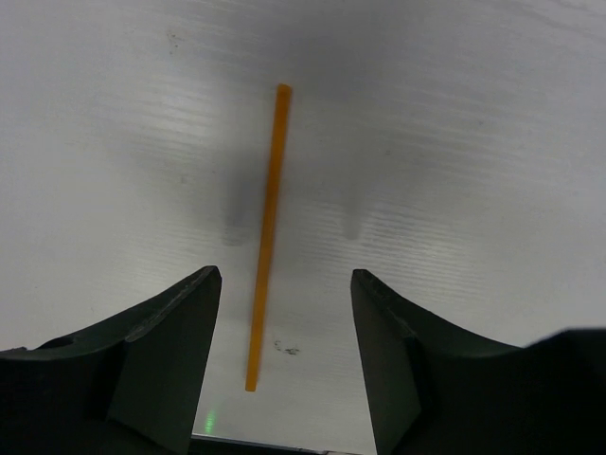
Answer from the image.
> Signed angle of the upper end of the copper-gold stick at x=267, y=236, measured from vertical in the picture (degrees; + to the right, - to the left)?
6
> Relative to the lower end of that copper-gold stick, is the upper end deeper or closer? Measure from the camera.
closer
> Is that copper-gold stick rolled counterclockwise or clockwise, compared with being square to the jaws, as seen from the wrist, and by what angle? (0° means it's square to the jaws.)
8 degrees clockwise
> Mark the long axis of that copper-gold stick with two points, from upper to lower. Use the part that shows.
x=284, y=84 and x=250, y=391
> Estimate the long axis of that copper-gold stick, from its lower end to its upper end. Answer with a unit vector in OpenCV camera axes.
(0.14, -0.77, -0.62)
